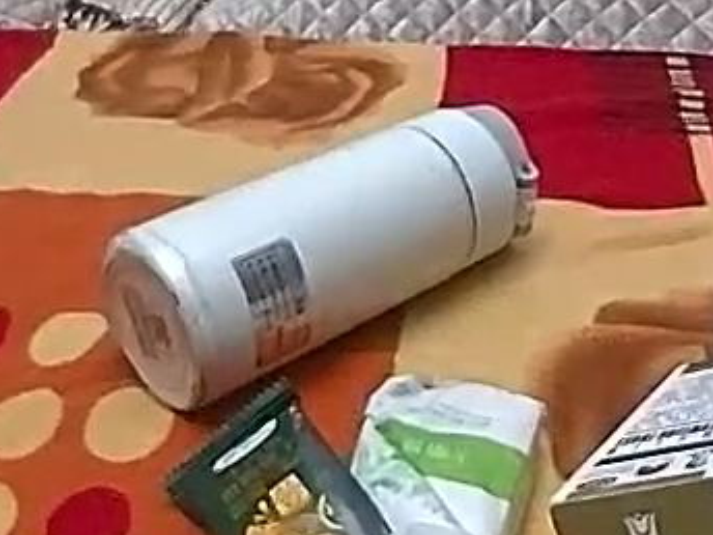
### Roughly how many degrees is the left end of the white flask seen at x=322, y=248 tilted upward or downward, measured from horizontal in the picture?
25 degrees downward.

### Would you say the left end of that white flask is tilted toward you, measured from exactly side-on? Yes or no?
Yes.

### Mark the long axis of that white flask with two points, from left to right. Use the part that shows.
x=118, y=346 and x=528, y=151

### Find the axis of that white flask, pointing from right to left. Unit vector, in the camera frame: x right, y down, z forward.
(-0.75, 0.37, -0.56)

